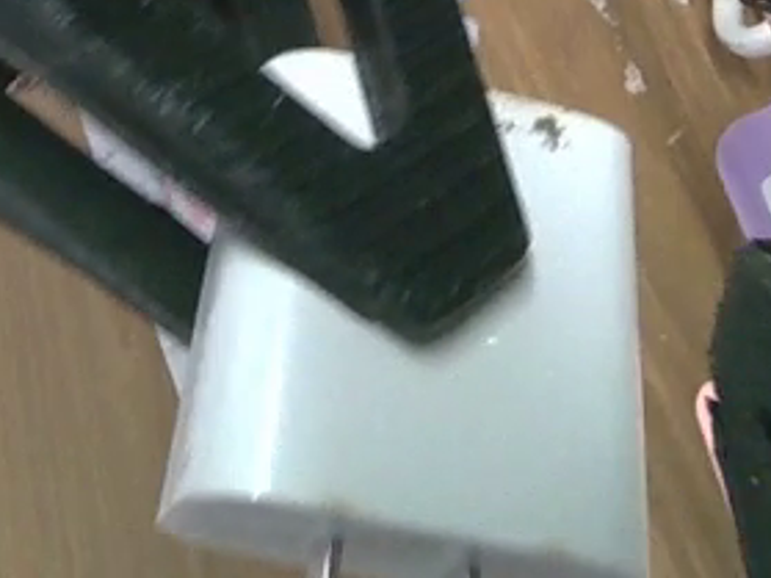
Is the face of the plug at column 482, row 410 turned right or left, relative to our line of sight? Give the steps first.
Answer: Normal (right, down, forward): (0.31, -0.16, -0.94)
Result: right
